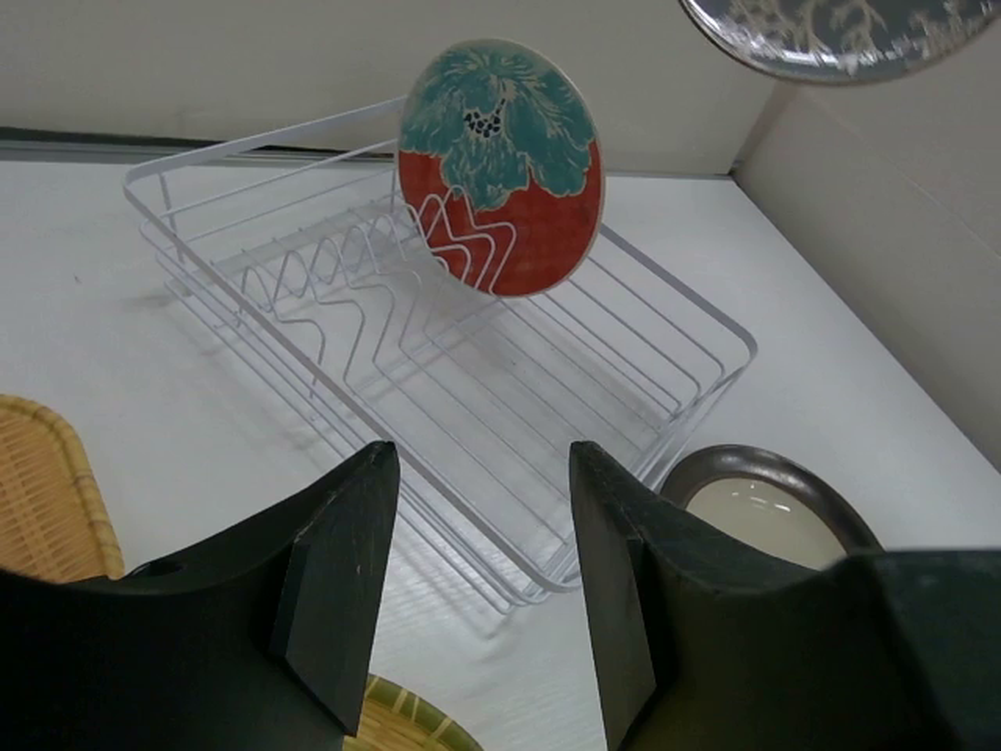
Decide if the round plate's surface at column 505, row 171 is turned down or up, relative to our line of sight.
Down.

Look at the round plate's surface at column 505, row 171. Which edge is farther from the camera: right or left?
The left edge.

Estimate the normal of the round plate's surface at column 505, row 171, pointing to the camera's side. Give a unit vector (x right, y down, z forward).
x=-0.56, y=0.38, z=-0.73

